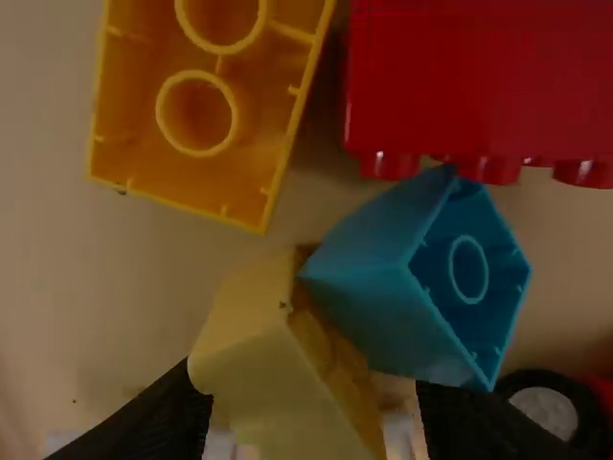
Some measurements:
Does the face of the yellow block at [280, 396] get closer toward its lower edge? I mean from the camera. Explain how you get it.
Normal (right, down, forward): [-0.14, 0.37, -0.92]
Result: no
